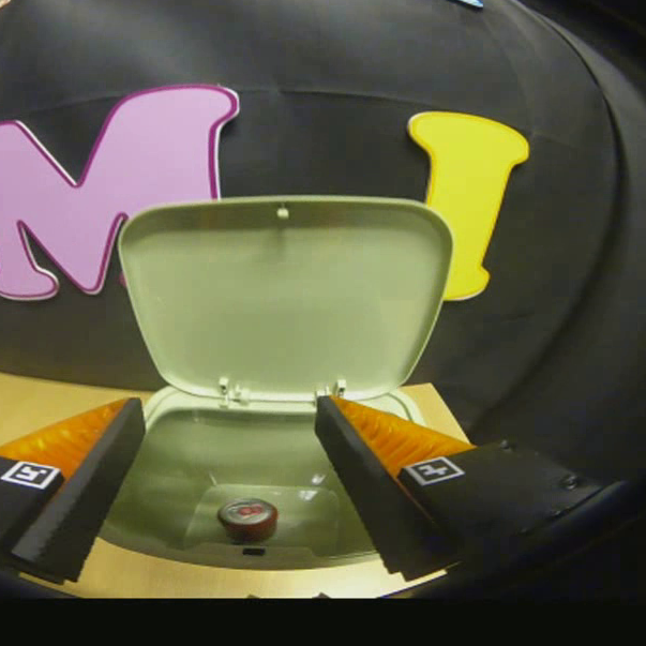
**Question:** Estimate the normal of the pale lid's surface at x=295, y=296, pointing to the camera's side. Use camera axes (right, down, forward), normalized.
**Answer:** x=0.11, y=0.59, z=-0.80

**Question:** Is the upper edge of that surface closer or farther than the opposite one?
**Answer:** closer

